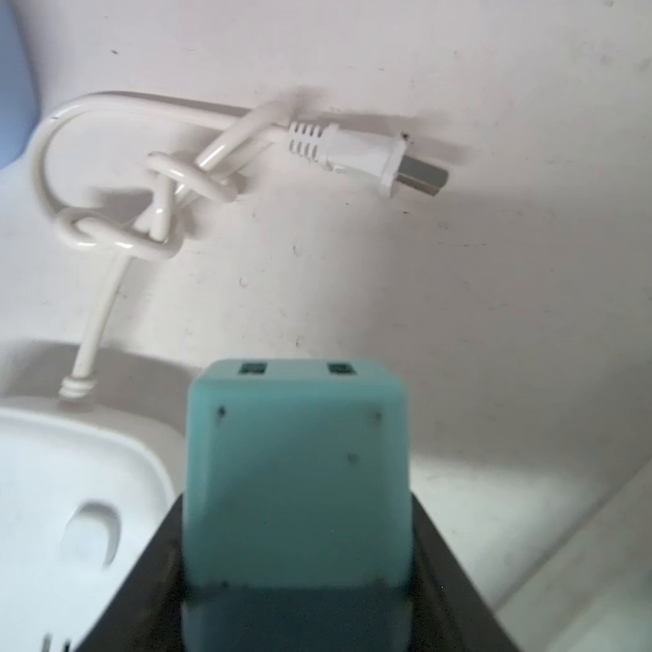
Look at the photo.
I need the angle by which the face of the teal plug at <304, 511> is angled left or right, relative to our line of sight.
right by 4 deg
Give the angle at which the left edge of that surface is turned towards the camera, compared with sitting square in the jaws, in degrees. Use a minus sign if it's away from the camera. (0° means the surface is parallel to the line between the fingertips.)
2
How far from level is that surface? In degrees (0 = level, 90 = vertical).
10 deg
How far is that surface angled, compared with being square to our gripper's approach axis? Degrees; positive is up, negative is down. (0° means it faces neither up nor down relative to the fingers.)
29
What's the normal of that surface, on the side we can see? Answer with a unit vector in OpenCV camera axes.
(0.11, 0.07, -0.99)
